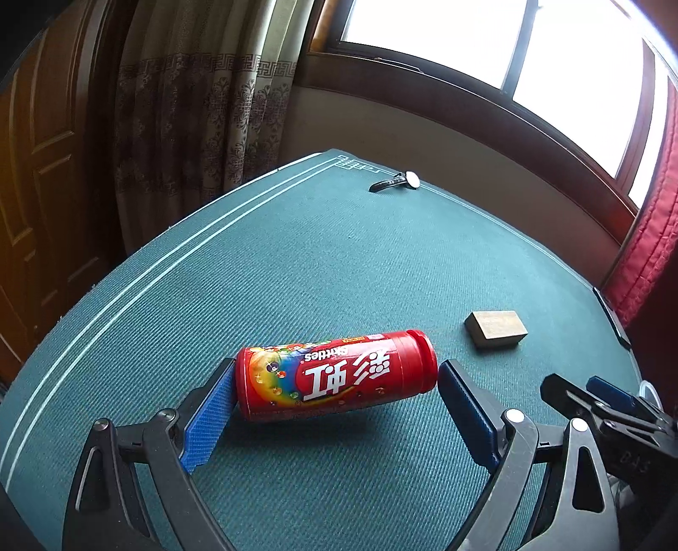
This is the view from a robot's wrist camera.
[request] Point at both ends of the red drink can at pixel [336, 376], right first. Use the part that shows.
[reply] [436, 356] and [236, 388]
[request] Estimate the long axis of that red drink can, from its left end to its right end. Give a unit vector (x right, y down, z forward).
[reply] x=0.97, y=-0.08, z=0.22
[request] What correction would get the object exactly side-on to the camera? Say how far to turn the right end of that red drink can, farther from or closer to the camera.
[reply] Turn it closer to the camera by 11°.
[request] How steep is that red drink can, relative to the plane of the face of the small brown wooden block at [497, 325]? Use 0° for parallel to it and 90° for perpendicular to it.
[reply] 6°.
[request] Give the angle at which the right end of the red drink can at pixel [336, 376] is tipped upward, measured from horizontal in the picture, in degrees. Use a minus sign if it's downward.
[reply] 9
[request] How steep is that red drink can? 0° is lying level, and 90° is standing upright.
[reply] 7°.
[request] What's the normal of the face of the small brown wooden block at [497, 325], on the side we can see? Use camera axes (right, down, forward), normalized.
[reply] x=0.20, y=-0.71, z=-0.67
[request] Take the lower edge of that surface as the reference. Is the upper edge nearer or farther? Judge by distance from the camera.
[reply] Farther.
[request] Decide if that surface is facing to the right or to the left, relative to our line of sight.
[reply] To the right.
